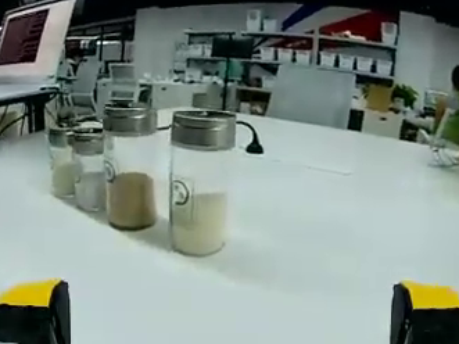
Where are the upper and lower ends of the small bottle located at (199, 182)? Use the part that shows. (205, 110) and (195, 255)
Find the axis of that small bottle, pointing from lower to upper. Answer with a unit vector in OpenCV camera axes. (0.10, -0.97, -0.24)
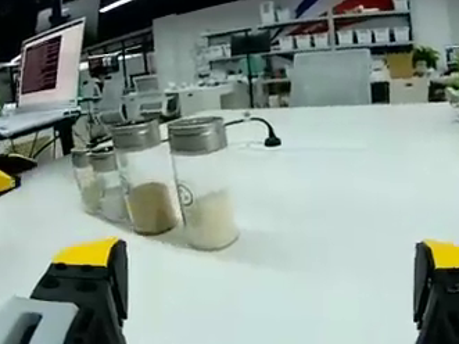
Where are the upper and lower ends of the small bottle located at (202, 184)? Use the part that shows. (196, 117) and (212, 250)
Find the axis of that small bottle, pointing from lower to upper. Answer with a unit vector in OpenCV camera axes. (-0.09, -0.97, -0.24)
